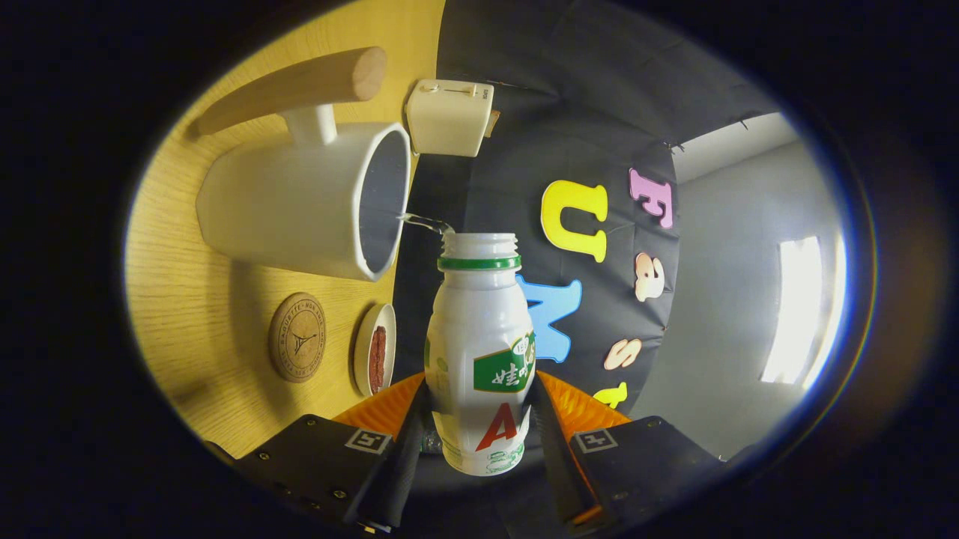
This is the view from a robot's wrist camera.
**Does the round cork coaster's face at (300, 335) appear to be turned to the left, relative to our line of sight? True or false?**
false

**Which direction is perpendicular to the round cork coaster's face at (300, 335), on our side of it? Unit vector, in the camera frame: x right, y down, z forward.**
x=0.99, y=0.05, z=0.12

